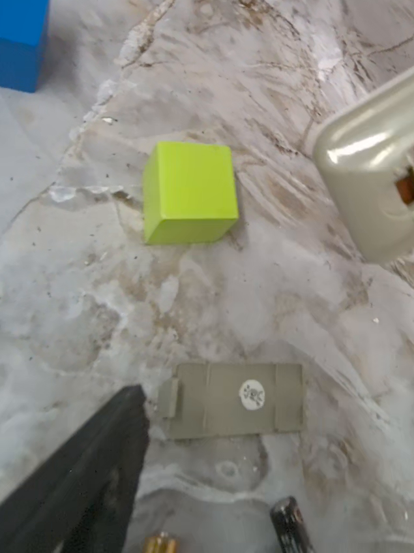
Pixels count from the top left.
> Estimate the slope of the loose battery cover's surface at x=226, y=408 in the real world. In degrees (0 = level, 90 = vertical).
1 degree
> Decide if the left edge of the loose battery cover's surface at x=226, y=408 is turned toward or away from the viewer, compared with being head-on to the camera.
toward
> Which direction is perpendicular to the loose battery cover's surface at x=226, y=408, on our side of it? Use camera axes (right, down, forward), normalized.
[0.32, -0.21, -0.92]
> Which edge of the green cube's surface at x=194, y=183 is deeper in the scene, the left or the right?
the right edge
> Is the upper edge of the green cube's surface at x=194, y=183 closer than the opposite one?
no
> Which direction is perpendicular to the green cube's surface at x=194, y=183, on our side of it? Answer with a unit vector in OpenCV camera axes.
[0.31, -0.23, -0.92]
